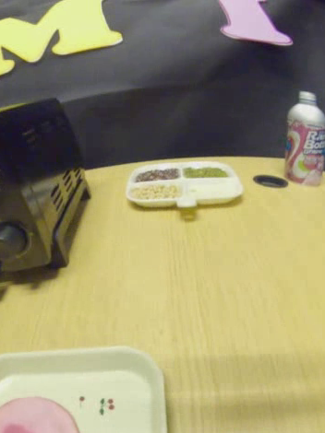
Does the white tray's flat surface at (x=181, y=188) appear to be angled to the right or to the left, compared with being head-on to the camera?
left
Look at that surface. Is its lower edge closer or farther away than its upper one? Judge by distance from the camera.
closer
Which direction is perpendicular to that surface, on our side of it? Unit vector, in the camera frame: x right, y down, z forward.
x=-0.11, y=-0.86, z=-0.49
